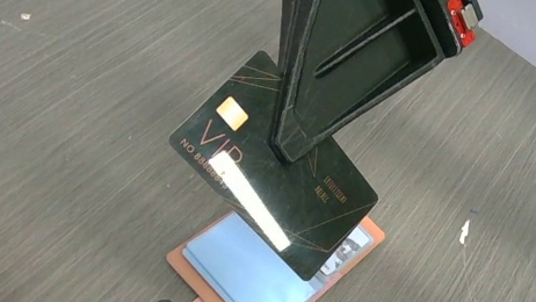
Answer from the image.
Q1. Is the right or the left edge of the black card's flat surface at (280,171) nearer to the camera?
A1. Left

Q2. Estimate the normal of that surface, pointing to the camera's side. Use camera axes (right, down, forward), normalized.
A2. x=0.35, y=-0.06, z=-0.93

